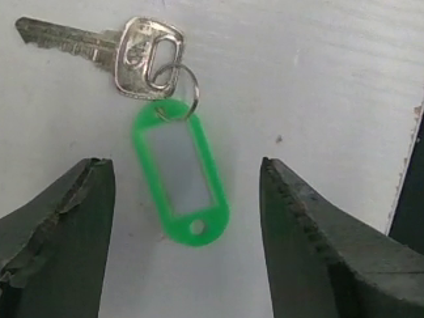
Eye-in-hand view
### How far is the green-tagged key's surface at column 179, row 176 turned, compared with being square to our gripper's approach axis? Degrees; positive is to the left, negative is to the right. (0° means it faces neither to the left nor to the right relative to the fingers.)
4

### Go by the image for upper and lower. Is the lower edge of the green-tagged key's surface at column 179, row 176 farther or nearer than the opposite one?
Farther.

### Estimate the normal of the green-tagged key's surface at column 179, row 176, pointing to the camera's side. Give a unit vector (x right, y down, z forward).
(-0.02, 0.24, -0.97)

